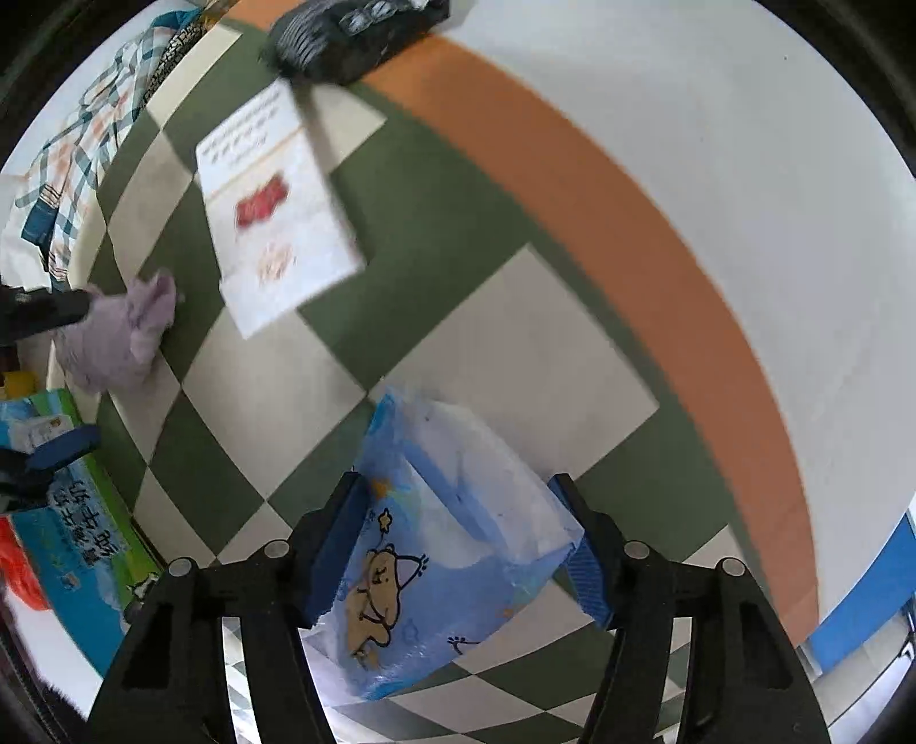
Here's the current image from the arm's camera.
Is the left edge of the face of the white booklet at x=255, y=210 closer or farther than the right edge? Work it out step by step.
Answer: Normal (right, down, forward): (-0.08, 0.14, -0.99)
Result: Farther.
